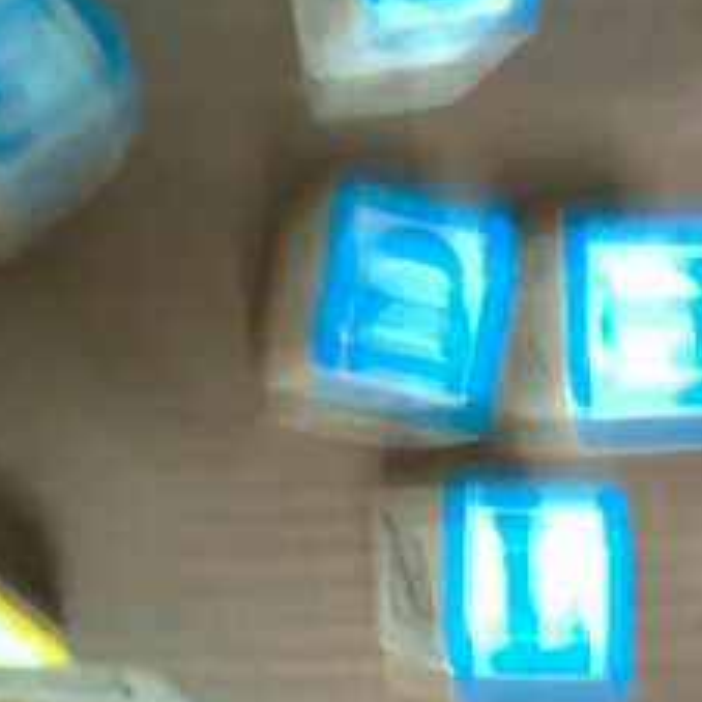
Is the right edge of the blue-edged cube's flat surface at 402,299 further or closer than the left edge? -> further
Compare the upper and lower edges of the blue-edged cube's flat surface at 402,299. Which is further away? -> upper
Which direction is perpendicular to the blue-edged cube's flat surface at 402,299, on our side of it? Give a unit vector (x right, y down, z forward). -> [0.34, -0.13, -0.93]
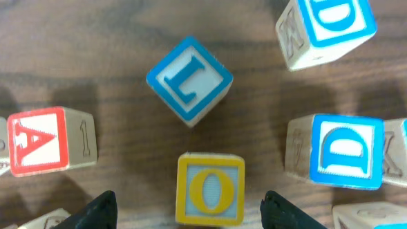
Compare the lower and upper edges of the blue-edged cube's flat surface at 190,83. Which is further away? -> upper
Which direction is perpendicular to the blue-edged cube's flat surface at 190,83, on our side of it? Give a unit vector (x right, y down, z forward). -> [0.00, -0.13, -0.99]
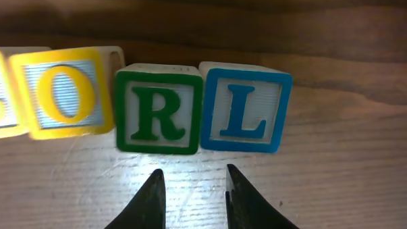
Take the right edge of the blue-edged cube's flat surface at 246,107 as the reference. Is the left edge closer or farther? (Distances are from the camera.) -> closer
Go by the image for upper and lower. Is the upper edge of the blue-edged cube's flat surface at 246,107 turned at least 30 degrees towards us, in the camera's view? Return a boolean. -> false
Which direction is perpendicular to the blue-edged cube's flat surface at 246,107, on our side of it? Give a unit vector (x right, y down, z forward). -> [0.10, 0.28, -0.96]
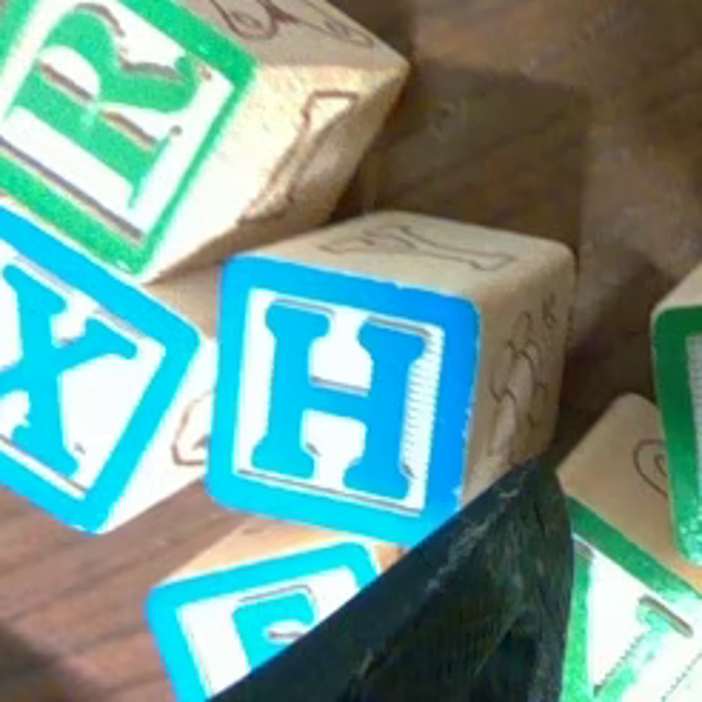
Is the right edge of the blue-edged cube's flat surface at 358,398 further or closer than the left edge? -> closer
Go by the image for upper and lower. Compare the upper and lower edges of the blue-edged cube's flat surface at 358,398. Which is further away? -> lower
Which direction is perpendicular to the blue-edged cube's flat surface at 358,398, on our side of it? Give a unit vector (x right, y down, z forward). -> [-0.51, 0.25, -0.82]
